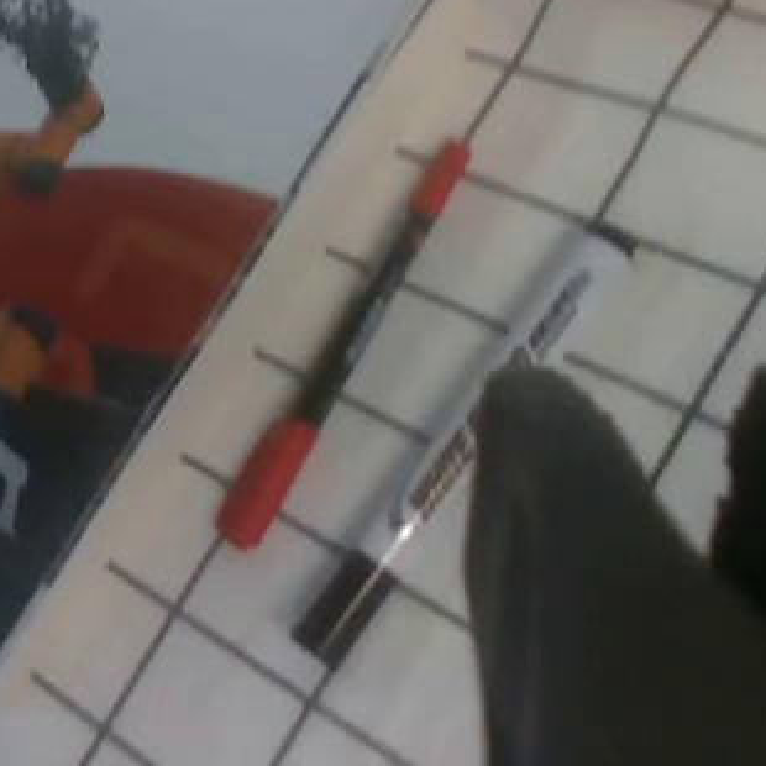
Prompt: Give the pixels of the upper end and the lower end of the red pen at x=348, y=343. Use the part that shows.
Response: x=466, y=143 and x=231, y=543

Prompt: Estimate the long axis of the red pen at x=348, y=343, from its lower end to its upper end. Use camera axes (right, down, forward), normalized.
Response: [0.49, -0.85, 0.19]

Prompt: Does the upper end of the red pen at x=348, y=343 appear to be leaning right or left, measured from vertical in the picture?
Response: Right.

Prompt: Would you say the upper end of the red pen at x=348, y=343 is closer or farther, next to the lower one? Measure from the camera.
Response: Farther.

